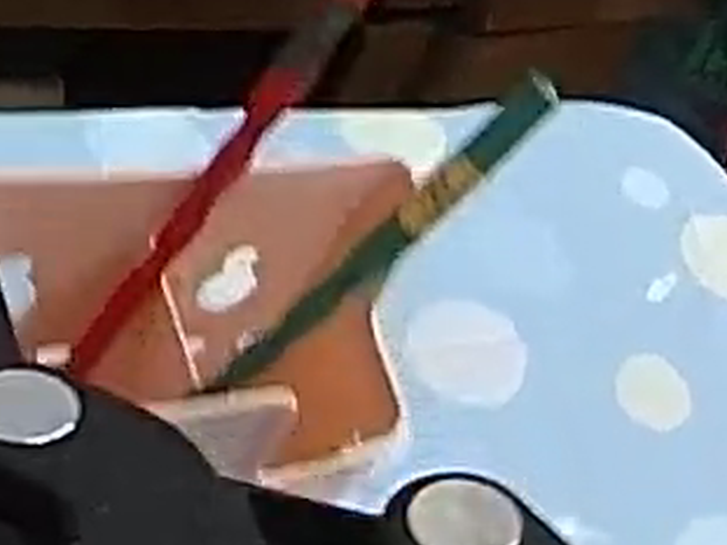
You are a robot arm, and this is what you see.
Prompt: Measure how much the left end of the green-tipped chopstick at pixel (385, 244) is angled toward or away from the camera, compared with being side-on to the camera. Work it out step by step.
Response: Ends: left (210, 396); right (550, 82)
Axis, right to left (right, down, forward): x=-0.68, y=0.60, z=0.41
Result: 24° away from the camera

